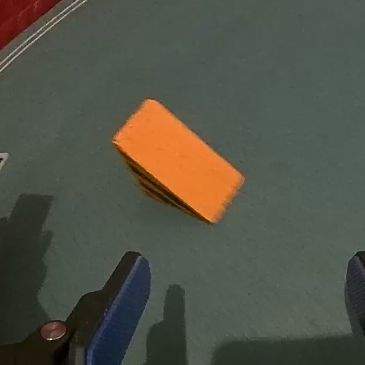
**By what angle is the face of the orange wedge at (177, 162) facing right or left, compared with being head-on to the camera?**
right by 27°

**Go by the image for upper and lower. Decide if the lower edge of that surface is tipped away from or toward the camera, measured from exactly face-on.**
toward

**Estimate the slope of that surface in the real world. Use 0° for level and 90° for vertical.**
48°

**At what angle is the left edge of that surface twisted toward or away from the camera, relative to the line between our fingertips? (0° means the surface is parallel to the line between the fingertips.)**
toward by 37°

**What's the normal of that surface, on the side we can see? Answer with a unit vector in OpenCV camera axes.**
(0.45, -0.20, -0.87)

